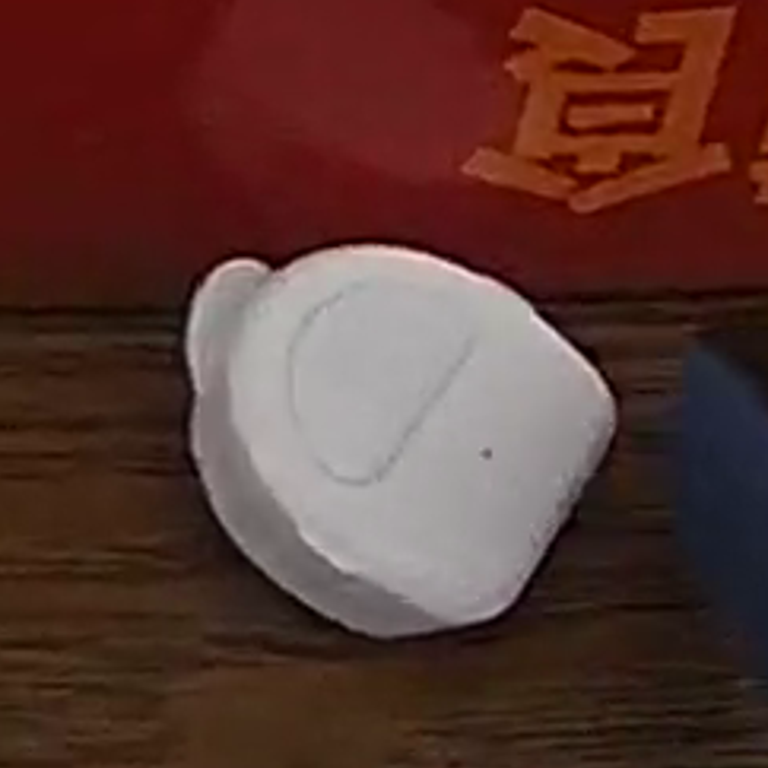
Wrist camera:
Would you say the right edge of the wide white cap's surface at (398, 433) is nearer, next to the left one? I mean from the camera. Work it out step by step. Normal (right, down, forward): [0.25, -0.36, -0.90]
Result: No.
